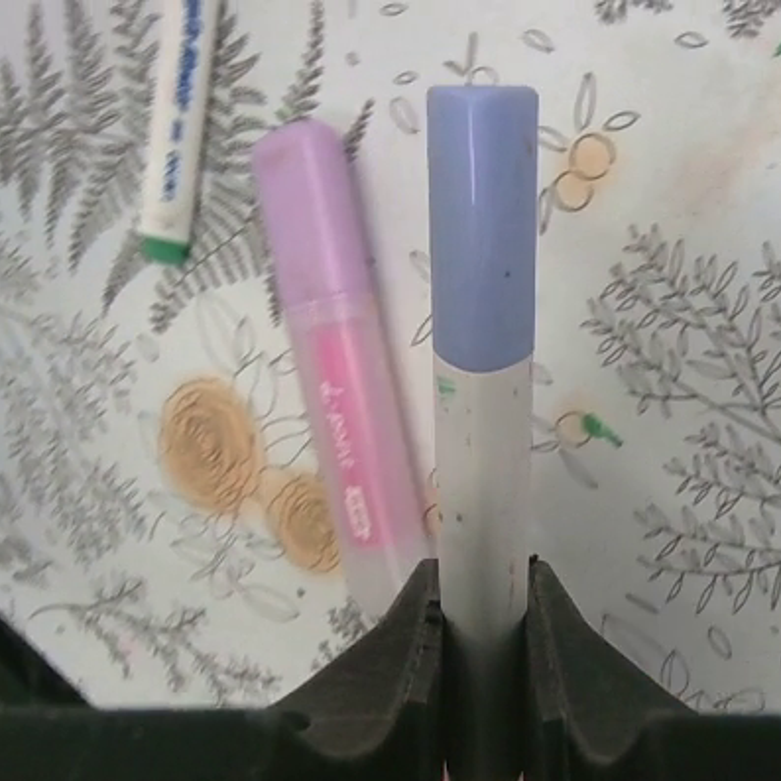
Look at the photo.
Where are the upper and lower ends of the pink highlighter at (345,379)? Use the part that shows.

(285,123) and (399,612)

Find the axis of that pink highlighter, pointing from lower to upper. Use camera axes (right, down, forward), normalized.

x=-0.21, y=-0.98, z=0.00

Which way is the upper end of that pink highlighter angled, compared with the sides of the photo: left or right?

Left.

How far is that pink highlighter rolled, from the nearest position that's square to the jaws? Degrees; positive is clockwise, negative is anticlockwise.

-16

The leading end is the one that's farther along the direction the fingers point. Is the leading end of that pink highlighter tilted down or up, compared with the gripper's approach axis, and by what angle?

Up by 49°.

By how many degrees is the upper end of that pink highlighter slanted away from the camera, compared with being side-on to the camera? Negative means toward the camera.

1

